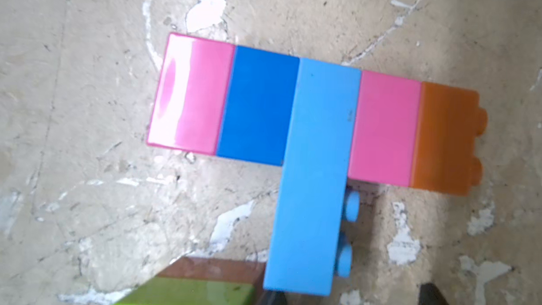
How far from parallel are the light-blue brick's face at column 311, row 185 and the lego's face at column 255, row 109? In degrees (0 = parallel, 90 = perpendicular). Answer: 1 deg
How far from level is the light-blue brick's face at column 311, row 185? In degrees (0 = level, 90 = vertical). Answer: 0 deg
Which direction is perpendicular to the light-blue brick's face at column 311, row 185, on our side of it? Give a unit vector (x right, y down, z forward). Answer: (-0.15, -0.02, -0.99)
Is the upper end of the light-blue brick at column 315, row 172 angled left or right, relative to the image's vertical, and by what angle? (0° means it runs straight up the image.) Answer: 10 deg right
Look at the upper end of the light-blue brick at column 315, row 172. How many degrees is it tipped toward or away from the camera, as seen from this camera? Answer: 3 deg toward
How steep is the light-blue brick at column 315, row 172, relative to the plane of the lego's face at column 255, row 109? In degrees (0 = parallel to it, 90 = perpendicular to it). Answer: 1 deg
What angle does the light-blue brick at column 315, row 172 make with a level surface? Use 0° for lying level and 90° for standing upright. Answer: 0 deg
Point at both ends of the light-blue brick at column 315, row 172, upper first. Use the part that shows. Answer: column 334, row 64 and column 293, row 292
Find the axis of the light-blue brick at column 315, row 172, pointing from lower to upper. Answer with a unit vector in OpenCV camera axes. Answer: (0.19, -0.98, -0.01)
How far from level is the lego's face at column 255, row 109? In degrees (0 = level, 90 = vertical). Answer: 1 deg
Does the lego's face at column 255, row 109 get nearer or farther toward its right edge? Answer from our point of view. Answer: Nearer
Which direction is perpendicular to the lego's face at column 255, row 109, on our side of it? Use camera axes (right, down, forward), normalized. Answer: (-0.14, 0.00, -0.99)
